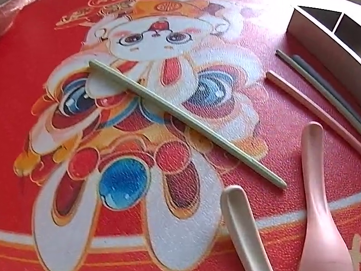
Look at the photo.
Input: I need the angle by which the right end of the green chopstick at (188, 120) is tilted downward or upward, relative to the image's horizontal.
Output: 33° downward
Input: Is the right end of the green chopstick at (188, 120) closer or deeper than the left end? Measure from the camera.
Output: closer
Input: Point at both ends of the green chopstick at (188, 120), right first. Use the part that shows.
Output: (286, 187) and (89, 61)
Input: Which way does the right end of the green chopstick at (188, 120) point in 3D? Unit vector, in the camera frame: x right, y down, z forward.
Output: x=0.72, y=0.51, z=-0.48
